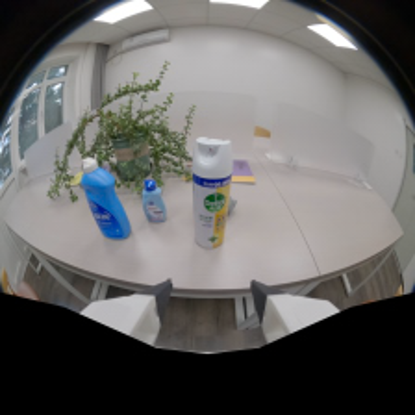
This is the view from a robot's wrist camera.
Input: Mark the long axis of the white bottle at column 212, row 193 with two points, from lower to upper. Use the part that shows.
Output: column 208, row 247 and column 215, row 138
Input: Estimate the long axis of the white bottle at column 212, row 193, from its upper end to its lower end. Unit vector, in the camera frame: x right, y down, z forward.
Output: [-0.04, 0.82, 0.57]
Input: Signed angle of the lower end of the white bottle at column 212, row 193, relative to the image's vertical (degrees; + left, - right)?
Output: 4
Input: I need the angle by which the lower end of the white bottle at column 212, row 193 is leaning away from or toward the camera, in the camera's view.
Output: Away by 34 deg.
